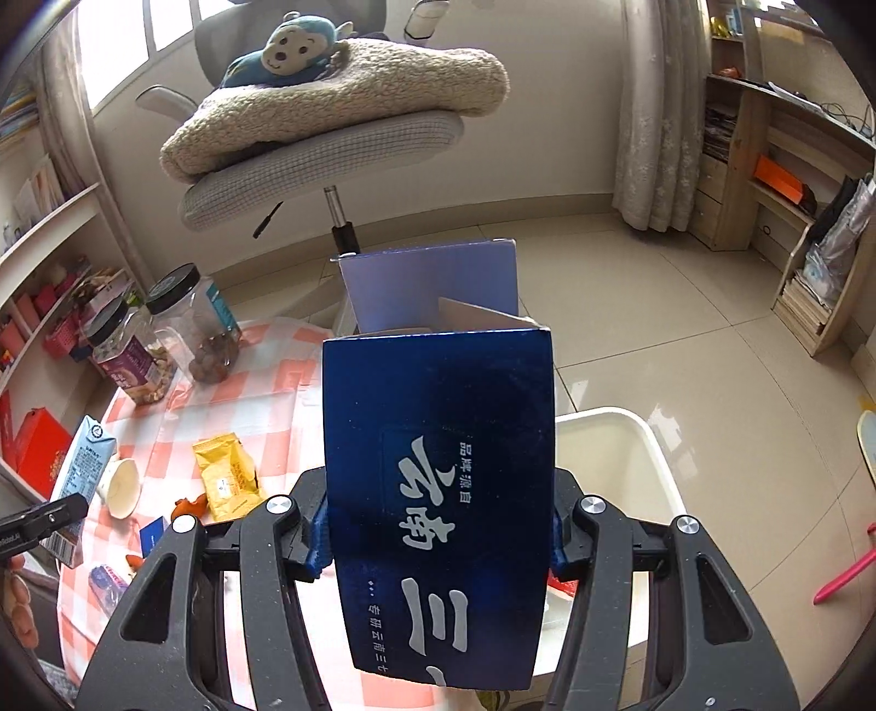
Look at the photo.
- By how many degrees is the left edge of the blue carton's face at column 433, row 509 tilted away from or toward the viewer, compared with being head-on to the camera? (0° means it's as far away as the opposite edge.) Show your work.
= Normal (right, down, forward): x=-0.13, y=-0.17, z=-0.98
Result: 8 degrees away from the viewer
